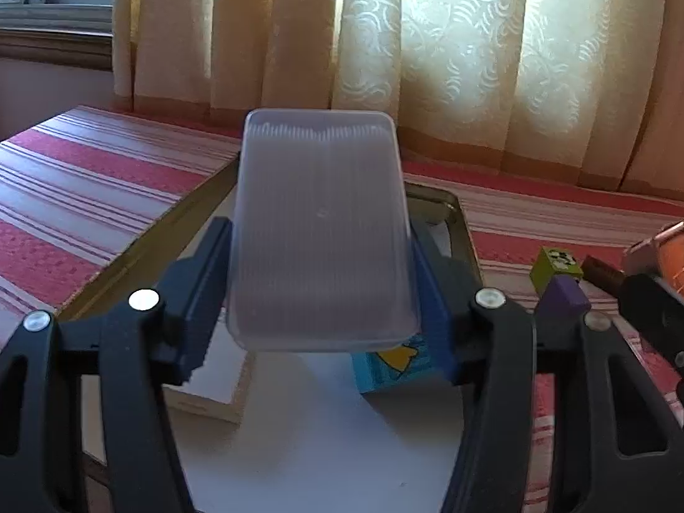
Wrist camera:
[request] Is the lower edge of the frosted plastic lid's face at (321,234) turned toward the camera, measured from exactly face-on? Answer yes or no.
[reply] yes
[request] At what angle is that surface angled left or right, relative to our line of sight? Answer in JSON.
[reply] {"direction": "right", "degrees": 4}
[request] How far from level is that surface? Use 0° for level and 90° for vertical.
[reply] 38 degrees
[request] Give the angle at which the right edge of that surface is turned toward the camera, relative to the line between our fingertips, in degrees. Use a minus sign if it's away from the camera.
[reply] -2
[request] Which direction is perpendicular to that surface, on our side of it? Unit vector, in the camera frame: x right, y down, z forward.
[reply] (0.11, -0.27, -0.96)
